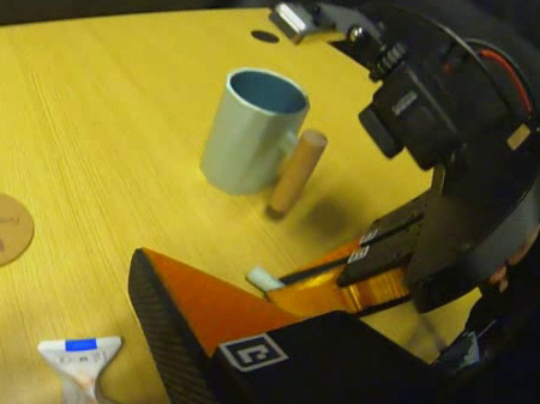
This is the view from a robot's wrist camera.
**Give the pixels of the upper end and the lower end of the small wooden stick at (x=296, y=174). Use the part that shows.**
(x=317, y=131) and (x=271, y=216)

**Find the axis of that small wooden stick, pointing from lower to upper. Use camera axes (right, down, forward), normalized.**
x=0.34, y=-0.67, z=-0.66

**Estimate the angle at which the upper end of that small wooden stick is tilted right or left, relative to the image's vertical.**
Right by 28 degrees.

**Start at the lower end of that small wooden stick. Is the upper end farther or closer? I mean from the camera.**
Closer.

